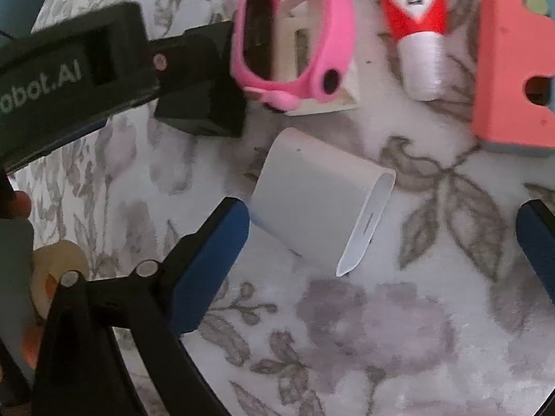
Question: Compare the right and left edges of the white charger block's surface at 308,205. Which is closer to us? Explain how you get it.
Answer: Normal (right, down, forward): [-0.61, 0.06, -0.79]
Result: right

